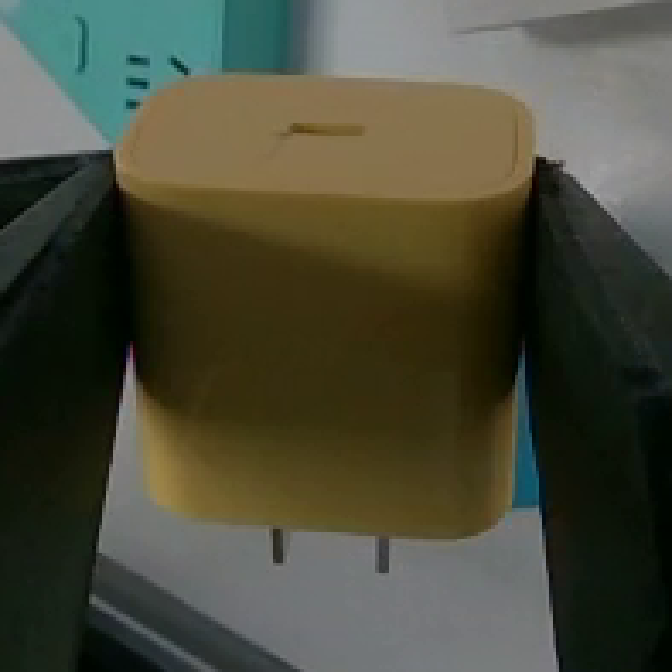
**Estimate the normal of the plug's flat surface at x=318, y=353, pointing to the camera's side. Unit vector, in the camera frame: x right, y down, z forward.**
(-0.14, 0.56, -0.82)

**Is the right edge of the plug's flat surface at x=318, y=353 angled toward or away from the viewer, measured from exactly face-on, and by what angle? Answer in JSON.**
{"direction": "toward", "degrees": 10}

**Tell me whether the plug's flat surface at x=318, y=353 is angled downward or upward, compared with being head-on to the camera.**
down

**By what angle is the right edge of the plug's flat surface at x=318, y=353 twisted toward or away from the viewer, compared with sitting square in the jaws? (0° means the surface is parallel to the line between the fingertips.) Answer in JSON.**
{"direction": "toward", "degrees": 6}

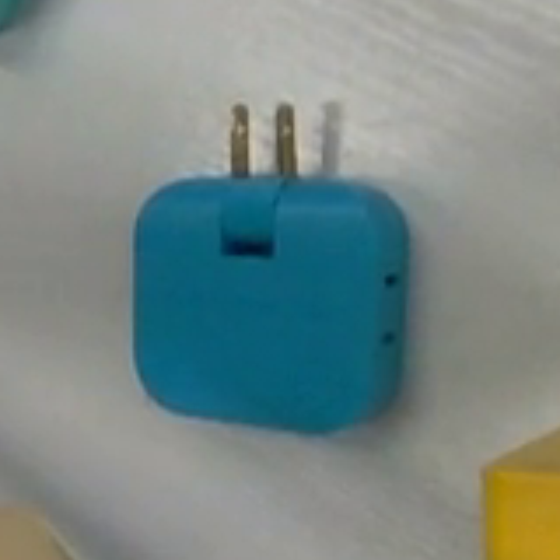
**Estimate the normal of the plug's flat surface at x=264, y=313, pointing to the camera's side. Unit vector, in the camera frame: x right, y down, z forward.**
(-0.51, 0.08, -0.86)

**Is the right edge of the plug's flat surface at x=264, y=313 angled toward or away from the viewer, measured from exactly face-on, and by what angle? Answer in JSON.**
{"direction": "toward", "degrees": 31}

